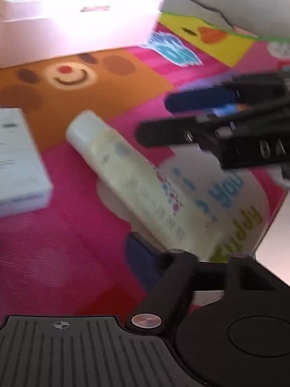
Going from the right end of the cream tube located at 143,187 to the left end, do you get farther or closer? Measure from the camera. Farther
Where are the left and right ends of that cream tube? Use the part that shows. 72,120 and 210,256
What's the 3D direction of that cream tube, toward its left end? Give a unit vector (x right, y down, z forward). (-0.70, -0.69, 0.18)
